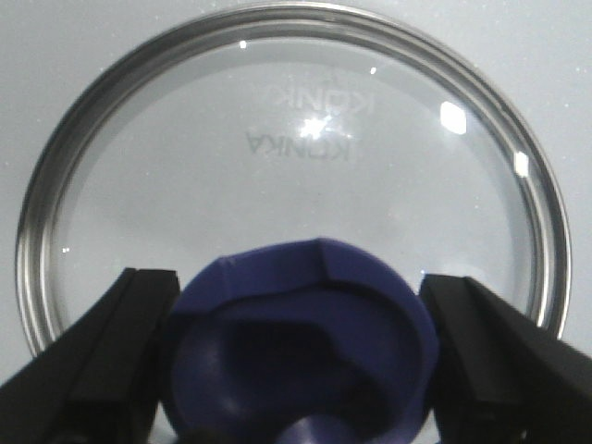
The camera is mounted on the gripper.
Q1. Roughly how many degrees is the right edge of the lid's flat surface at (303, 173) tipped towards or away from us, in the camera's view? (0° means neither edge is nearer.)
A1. 0°.

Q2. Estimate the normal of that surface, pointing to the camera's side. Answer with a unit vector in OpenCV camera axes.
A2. [-0.02, 0.22, -0.98]

